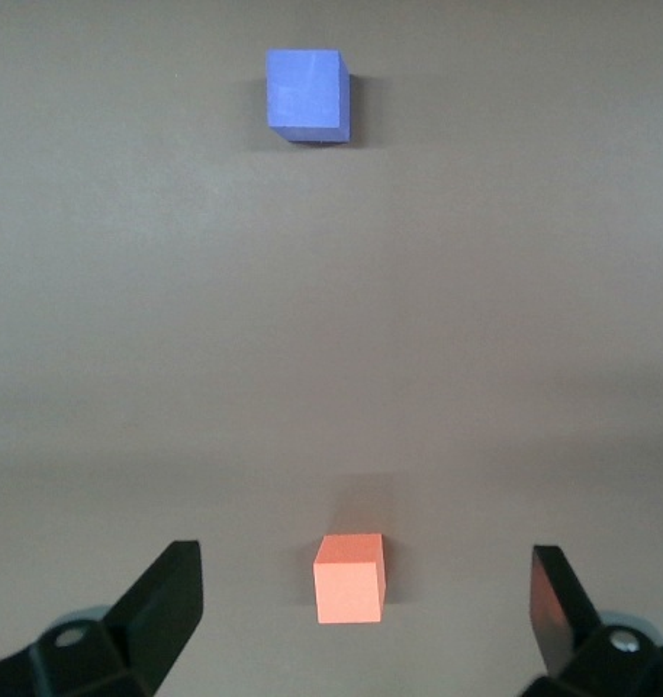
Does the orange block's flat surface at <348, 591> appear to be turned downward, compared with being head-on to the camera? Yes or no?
yes
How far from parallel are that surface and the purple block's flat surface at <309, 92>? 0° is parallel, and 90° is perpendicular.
8 deg
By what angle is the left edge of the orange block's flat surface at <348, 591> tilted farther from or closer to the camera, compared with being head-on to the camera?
farther from the camera by 8 deg
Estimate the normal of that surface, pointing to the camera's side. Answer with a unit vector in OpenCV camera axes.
[-0.16, 0.12, -0.98]
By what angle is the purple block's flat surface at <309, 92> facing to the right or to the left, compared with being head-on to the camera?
to the left by 9 deg
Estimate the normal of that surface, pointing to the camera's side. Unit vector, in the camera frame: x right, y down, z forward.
[-0.13, 0.25, -0.96]
